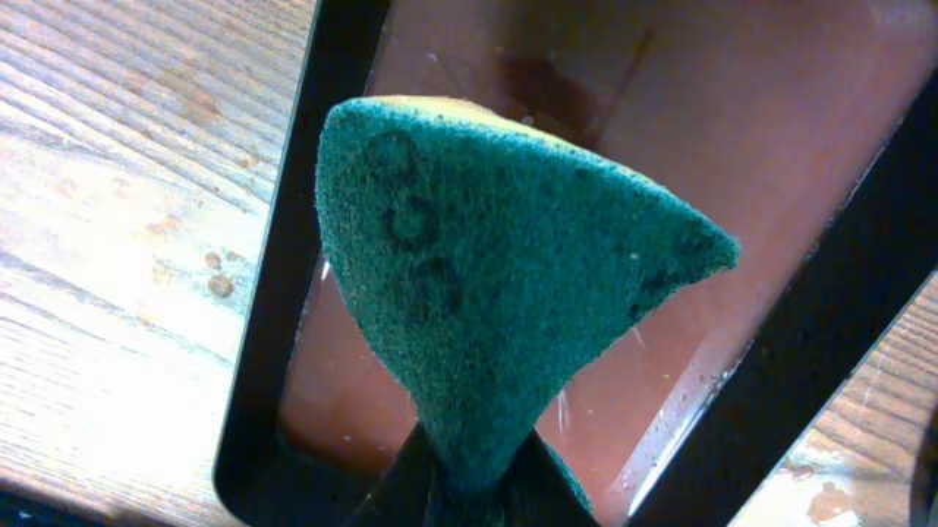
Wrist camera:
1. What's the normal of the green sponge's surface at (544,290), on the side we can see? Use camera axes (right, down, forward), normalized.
x=0.07, y=0.25, z=-0.96
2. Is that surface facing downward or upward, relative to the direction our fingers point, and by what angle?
up by 11°
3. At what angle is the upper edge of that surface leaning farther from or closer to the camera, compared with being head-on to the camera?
closer by 18°
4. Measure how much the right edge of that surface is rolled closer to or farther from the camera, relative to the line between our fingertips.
farther by 4°
